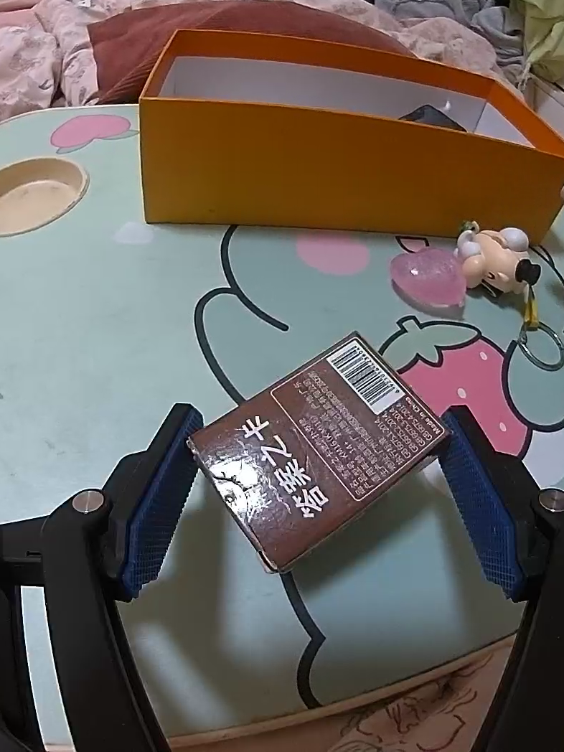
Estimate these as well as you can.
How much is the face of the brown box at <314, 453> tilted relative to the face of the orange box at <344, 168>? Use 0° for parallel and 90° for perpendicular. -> 88 deg
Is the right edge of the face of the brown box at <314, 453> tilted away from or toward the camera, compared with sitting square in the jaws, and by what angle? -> 0 deg
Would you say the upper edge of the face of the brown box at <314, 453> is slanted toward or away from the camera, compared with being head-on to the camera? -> Away from the camera
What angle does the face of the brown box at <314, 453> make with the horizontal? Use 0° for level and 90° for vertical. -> 11 deg
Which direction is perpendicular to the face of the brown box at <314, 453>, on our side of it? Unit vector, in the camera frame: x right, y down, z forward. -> [-0.05, -0.46, -0.89]
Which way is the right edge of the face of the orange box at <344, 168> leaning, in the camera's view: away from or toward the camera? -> Away from the camera
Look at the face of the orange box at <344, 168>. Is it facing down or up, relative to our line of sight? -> Down
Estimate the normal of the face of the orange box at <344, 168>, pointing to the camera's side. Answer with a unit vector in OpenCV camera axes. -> [0.10, 0.86, -0.50]
